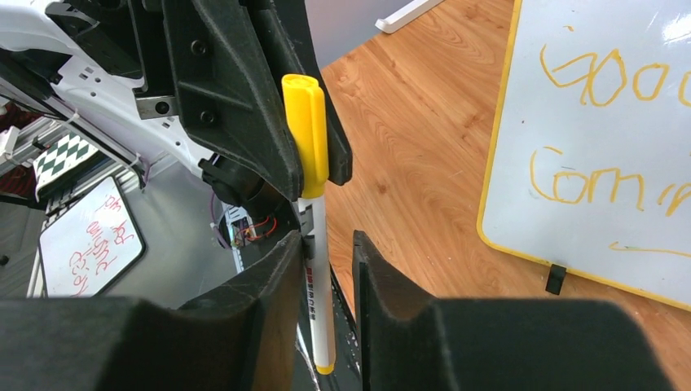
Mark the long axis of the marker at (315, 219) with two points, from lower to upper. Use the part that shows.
(326, 374) and (306, 73)
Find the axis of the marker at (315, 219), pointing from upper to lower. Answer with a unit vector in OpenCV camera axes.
(0.02, 0.89, 0.45)
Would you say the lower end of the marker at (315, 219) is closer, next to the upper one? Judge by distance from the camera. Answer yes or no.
No
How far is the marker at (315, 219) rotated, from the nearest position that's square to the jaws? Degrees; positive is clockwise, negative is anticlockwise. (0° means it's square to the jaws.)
-2
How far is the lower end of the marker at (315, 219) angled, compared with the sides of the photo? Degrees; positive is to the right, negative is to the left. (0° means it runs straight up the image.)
4
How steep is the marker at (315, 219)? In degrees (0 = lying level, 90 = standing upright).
55 degrees
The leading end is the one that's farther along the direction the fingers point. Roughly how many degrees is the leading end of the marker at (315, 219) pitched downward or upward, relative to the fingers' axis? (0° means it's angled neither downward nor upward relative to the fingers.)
Upward by 67 degrees
